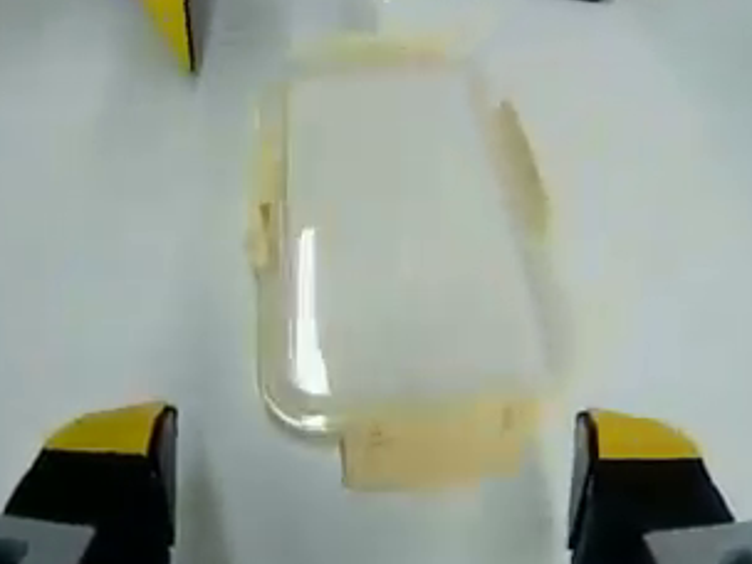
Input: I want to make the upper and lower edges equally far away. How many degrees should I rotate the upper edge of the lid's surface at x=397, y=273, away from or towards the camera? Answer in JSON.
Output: {"turn": "towards", "degrees": 27}
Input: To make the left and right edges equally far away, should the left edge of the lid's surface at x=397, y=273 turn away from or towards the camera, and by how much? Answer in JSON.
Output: {"turn": "away", "degrees": 7}
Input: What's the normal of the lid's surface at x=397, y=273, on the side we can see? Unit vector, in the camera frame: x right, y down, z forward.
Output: x=0.08, y=-0.44, z=-0.90
